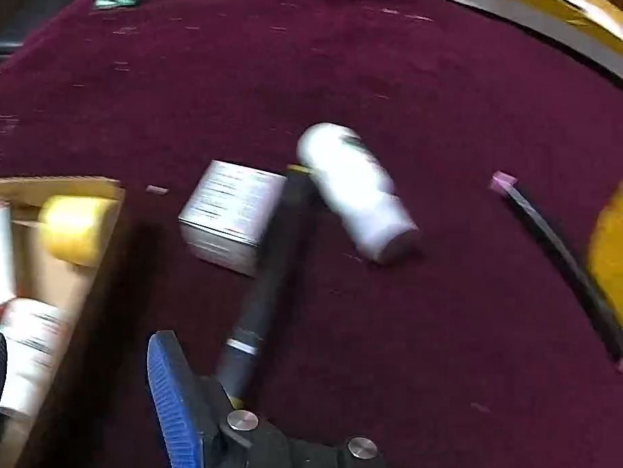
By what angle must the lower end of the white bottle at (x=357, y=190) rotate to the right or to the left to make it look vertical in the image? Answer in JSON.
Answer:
{"turn": "left", "degrees": 33}
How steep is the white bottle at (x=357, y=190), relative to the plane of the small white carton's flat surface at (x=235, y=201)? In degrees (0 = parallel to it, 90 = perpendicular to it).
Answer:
5°
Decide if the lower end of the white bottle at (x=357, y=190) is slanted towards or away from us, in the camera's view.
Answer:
Towards
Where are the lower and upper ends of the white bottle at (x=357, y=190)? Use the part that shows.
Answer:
(x=398, y=259) and (x=312, y=124)
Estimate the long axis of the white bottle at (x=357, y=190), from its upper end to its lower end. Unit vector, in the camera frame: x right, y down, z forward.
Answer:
[0.43, 0.78, -0.45]
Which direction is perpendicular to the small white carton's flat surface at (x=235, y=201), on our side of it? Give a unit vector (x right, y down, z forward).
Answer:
[0.03, -0.58, -0.81]
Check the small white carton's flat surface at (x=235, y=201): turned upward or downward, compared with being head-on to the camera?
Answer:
Up
